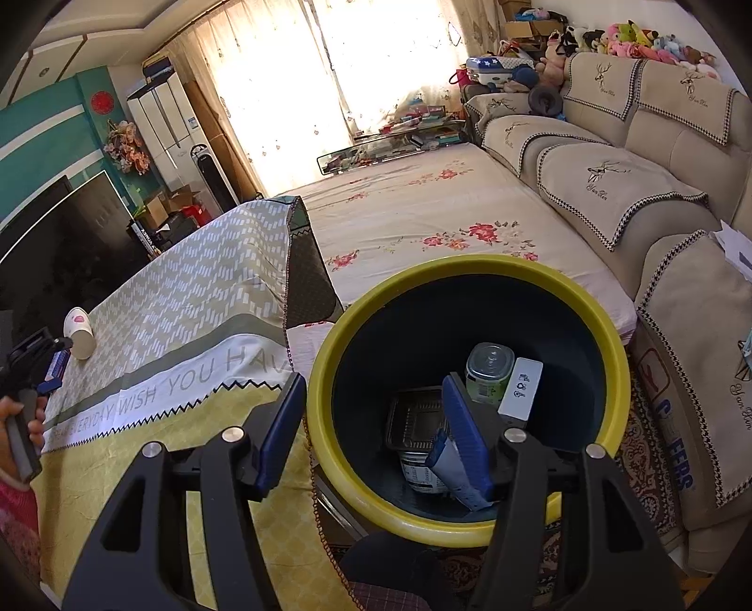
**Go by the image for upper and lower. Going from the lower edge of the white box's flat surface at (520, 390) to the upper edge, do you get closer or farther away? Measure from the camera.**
farther away

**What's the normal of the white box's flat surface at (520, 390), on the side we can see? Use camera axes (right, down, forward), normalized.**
[-0.28, -0.72, -0.63]

